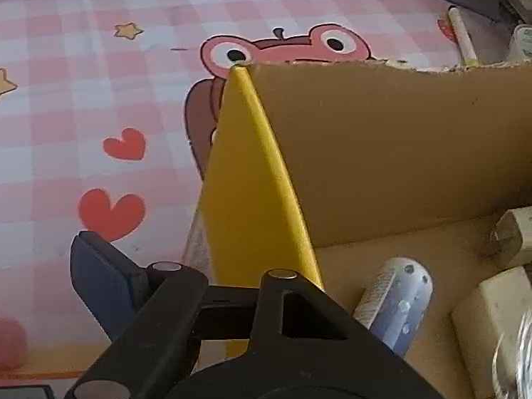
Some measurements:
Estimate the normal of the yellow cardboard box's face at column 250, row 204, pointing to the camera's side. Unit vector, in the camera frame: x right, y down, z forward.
[-0.92, 0.06, -0.38]
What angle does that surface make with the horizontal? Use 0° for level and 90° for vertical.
89°
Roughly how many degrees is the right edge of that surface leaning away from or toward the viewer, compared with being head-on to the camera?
Toward by 69°
